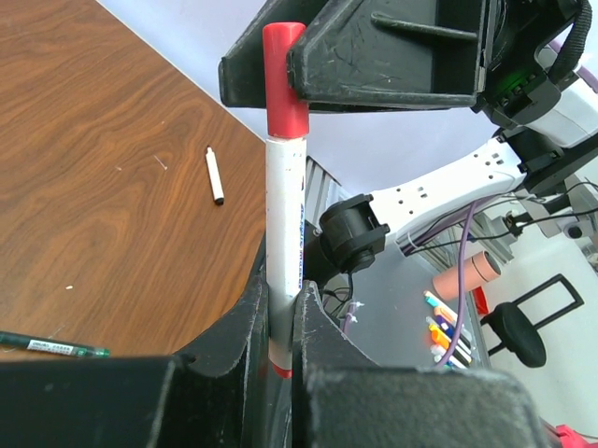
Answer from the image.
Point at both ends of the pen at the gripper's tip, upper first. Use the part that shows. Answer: <283, 22> and <284, 378>
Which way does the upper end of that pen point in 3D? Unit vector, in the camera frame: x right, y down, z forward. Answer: (0.01, -0.92, -0.40)
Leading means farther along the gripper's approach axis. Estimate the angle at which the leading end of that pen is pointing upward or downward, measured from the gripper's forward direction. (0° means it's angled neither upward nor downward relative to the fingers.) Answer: up by 66°
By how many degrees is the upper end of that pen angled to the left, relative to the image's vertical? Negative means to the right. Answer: 0
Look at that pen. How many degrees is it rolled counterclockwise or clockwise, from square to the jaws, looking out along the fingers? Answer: CW by 1°
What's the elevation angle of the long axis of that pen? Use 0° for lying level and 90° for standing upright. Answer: 46°
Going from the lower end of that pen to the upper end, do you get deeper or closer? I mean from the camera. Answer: closer
